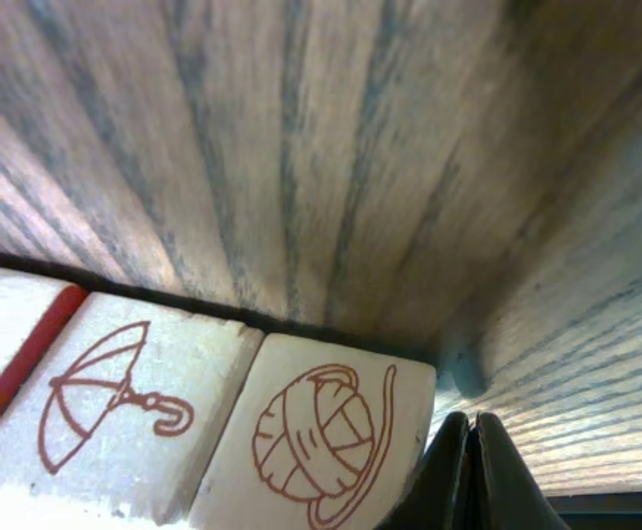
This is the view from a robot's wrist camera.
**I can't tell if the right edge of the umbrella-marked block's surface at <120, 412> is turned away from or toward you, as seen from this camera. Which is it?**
toward

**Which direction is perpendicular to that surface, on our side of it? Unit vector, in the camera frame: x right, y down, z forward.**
x=-0.16, y=-0.35, z=-0.92

